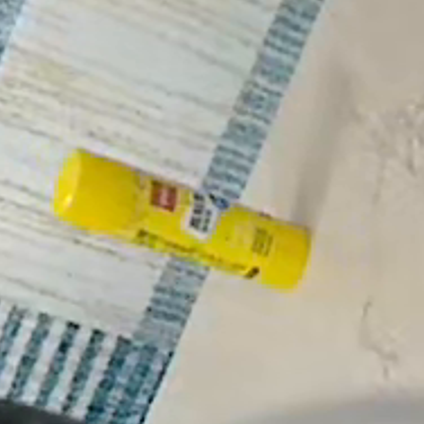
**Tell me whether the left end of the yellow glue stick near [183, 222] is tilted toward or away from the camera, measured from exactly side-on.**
toward

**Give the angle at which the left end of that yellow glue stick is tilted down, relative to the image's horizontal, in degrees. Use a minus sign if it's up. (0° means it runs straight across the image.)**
-20

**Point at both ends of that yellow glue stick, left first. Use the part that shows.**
[57, 178] and [306, 266]

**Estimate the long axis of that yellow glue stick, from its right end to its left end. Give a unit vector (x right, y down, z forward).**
(-0.91, -0.31, -0.27)

